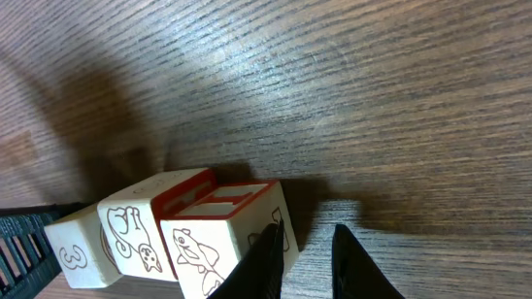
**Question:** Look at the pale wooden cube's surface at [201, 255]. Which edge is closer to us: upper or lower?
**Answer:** the upper edge

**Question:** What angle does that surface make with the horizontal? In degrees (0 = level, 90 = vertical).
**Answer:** 3 deg

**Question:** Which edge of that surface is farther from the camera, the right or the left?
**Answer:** the left edge

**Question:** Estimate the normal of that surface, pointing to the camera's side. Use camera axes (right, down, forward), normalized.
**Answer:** [-0.50, 0.25, -0.83]

